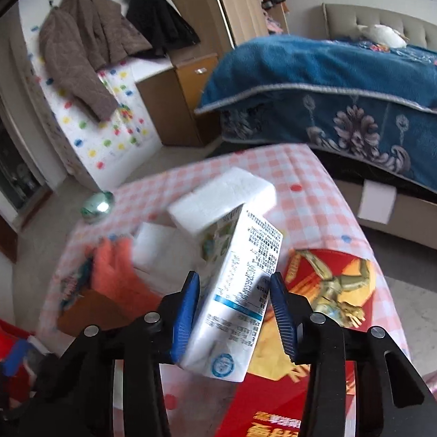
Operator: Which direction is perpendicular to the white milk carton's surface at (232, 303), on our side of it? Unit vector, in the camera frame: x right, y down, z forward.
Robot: (0.49, -0.38, -0.78)
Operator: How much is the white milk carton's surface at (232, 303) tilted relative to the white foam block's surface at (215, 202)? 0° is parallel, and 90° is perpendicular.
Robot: 45°
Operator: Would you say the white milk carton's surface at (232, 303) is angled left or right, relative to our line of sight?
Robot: Right
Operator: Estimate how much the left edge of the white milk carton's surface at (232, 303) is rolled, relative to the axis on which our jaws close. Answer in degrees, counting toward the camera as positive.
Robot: 33
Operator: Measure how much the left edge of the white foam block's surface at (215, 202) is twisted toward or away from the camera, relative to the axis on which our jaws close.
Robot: 10° away
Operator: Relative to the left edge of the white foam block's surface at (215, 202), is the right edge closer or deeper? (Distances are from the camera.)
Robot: Closer
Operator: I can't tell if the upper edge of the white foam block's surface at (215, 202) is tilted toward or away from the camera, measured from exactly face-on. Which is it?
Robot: Away
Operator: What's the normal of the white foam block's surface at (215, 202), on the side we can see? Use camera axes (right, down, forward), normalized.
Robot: (-0.22, -0.67, -0.71)
